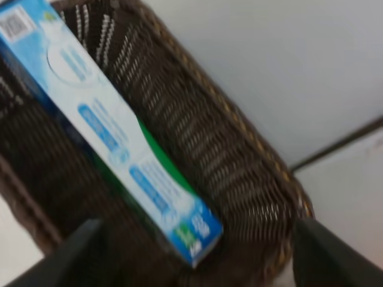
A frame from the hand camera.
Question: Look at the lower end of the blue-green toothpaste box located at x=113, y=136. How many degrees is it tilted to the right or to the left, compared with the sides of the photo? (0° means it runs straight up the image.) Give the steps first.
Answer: Ends: lower x=210, y=252; upper x=1, y=4
Result: right by 40°

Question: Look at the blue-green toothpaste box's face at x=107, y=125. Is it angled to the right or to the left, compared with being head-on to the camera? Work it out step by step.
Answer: Normal (right, down, forward): x=0.46, y=-0.05, z=-0.89
Result: right

